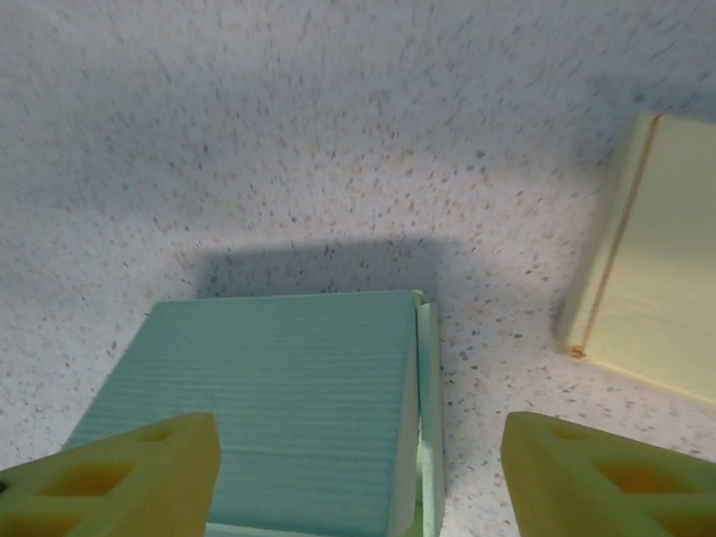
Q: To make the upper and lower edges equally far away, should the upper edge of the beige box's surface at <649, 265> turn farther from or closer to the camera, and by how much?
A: Turn it 7 deg closer to the camera
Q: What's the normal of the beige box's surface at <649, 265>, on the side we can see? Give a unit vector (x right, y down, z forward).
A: (-0.29, -0.12, -0.95)
